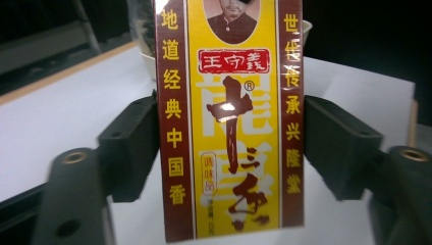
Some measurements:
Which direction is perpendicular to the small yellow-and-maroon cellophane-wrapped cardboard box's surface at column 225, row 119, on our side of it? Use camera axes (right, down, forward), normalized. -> (0.10, 0.01, -0.99)
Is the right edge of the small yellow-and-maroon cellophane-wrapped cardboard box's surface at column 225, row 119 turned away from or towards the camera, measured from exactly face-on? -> Away from the camera
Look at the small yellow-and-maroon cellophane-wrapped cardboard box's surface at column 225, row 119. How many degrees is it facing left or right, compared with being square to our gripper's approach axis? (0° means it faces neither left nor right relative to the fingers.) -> 6° right
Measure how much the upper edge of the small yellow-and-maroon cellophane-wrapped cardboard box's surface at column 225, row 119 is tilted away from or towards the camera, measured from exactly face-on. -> 0°
